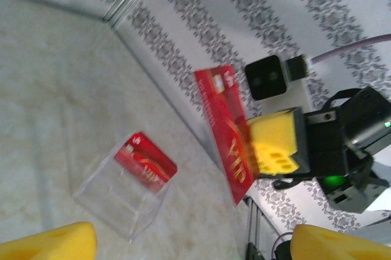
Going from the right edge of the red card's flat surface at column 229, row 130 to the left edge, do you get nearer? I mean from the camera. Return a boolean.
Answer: true
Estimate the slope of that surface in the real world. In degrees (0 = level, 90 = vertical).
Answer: 27°
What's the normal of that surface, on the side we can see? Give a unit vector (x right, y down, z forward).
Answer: (0.77, -0.17, -0.61)
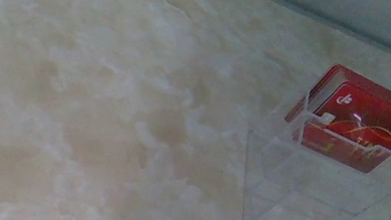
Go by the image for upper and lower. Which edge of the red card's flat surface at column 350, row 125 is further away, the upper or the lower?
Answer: lower
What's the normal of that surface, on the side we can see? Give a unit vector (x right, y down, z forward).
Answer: (0.19, 0.48, -0.86)
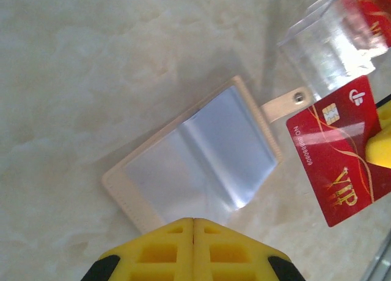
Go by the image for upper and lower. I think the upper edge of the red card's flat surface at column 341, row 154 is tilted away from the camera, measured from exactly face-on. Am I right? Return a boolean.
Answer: false
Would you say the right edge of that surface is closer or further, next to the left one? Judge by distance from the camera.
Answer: further
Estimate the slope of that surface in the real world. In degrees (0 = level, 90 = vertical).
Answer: 29°
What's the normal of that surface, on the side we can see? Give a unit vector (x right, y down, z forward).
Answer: (0.14, 0.25, -0.96)
